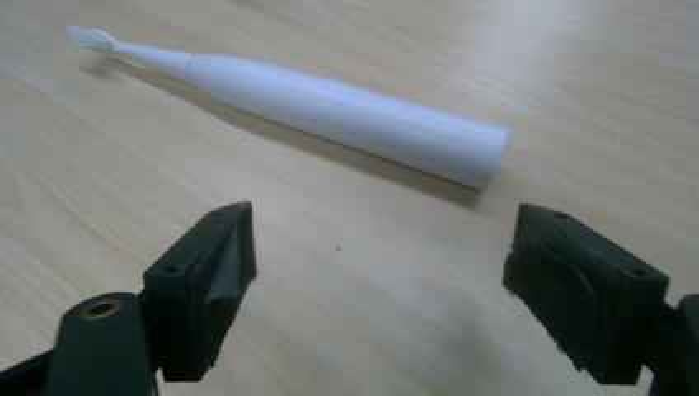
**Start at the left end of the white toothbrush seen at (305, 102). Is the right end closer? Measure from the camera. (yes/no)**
Yes.

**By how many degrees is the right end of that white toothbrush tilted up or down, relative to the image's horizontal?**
17 deg down.

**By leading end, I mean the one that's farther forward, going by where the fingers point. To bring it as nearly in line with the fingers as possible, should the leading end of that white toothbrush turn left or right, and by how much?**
Turn it 67 deg right.

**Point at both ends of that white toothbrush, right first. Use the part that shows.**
(498, 161) and (66, 30)

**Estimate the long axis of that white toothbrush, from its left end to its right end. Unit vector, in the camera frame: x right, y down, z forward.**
(0.89, 0.34, -0.29)

